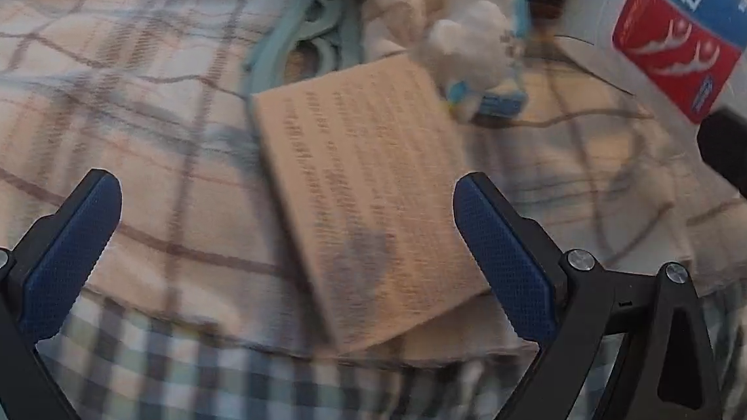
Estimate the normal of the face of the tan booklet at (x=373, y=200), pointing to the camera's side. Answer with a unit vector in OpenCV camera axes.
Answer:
[0.24, -0.13, -0.96]
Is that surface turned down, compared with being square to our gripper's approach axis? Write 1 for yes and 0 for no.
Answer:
0
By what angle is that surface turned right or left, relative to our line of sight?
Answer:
14 degrees right
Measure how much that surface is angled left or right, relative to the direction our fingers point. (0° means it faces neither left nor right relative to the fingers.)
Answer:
2 degrees right
